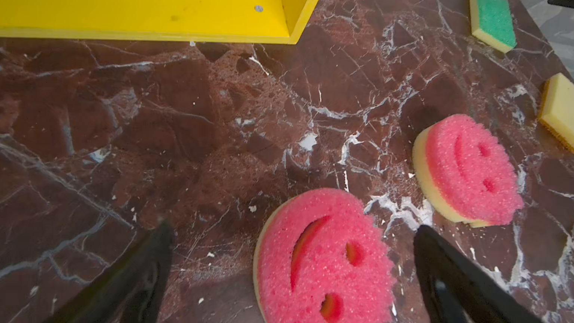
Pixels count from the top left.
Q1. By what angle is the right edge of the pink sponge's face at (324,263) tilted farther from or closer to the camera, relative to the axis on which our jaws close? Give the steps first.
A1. Normal (right, down, forward): x=0.30, y=-0.22, z=-0.93
Line between the fingertips: x=1.00, y=0.00, z=-0.01
Result: 18 degrees farther

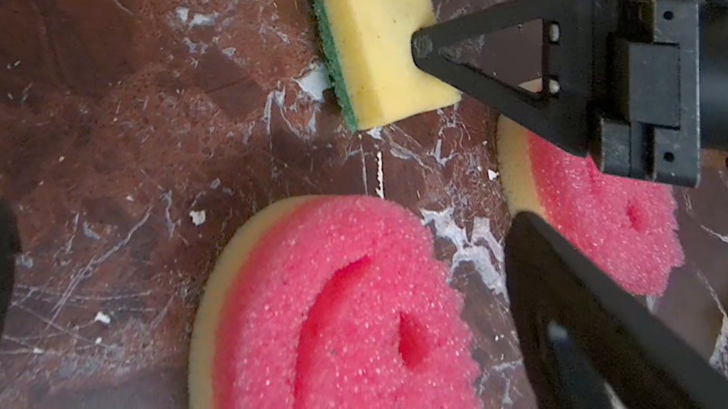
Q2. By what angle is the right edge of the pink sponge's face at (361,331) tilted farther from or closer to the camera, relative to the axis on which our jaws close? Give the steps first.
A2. Normal (right, down, forward): x=0.65, y=-0.01, z=-0.76
Line between the fingertips: x=0.98, y=-0.05, z=0.19
Result: 29 degrees farther

